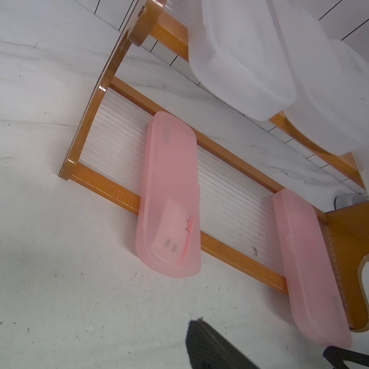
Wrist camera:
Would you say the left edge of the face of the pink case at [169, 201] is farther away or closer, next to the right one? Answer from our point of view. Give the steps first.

Normal (right, down, forward): x=0.71, y=-0.43, z=-0.55
Result: closer

